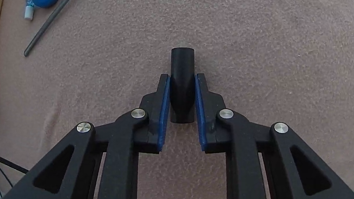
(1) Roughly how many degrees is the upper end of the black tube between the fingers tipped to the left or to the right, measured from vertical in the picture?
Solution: 0°
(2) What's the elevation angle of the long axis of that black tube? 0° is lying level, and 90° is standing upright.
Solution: 1°
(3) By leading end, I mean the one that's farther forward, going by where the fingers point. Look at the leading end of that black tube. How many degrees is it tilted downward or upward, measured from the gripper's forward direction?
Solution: up by 58°
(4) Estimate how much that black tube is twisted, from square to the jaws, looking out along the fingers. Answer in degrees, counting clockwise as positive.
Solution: 0
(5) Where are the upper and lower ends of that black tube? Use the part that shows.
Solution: <182, 47> and <182, 123>
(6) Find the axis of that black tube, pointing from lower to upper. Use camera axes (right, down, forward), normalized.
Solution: (0.00, -1.00, -0.07)
